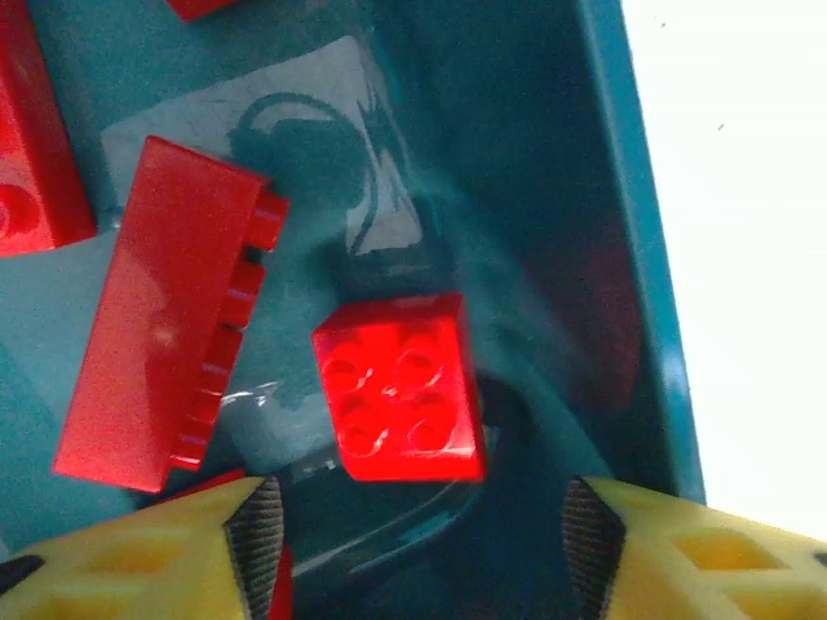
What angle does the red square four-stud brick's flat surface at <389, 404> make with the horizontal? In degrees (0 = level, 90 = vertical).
14 deg
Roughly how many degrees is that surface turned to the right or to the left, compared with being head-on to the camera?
2 deg to the left
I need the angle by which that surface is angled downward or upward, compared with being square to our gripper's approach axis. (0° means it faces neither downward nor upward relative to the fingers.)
16 deg upward
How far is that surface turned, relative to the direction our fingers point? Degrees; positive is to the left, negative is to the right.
-1
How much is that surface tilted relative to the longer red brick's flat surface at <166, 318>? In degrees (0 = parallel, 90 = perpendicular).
11 deg
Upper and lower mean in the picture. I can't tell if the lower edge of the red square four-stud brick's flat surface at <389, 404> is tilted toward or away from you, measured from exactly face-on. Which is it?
Away from me
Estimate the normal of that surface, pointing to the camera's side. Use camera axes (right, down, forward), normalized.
[0.01, 0.17, -0.99]
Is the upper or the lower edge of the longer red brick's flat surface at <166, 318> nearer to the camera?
The upper edge
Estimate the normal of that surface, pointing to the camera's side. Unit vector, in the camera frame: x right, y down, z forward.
[0.17, 0.25, -0.95]
